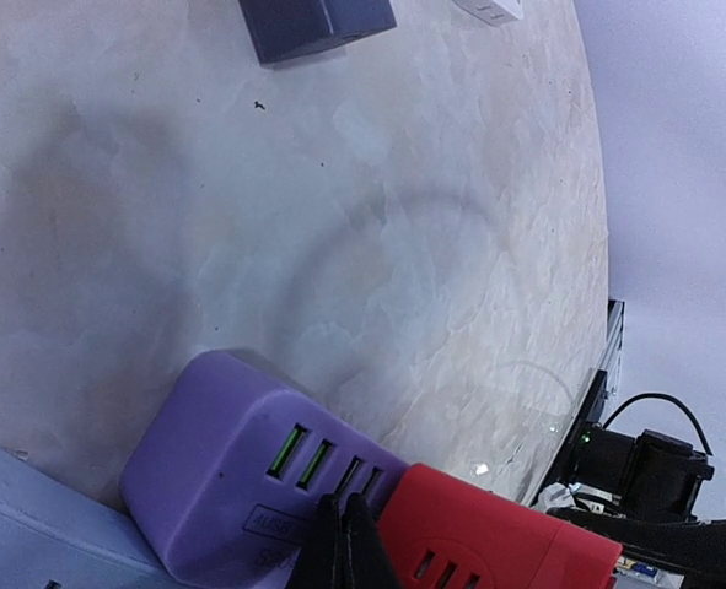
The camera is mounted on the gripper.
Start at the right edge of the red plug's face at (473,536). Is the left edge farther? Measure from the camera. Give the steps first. Normal (right, down, forward): x=-0.49, y=-0.42, z=-0.76
Result: Yes
